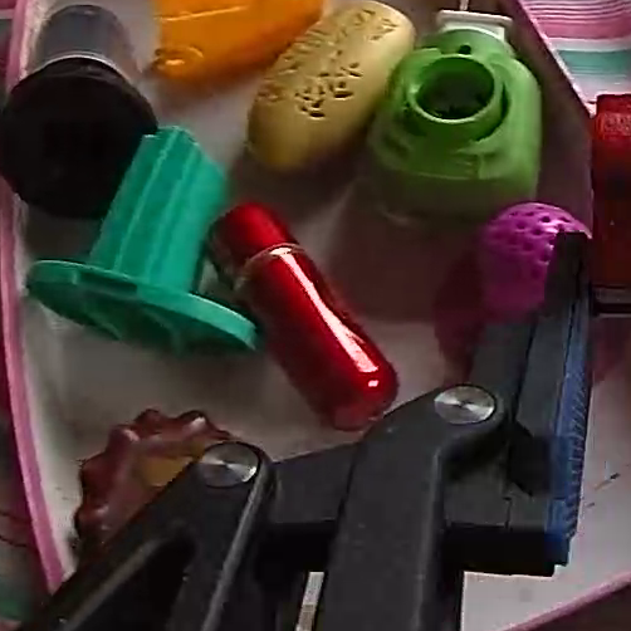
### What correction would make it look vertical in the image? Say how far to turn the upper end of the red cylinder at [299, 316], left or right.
Turn it 34 degrees right

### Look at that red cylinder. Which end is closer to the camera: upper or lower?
The lower end

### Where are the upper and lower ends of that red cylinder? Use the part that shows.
[230, 208] and [375, 420]

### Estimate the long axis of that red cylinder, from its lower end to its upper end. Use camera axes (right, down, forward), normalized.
x=-0.53, y=-0.76, z=0.38

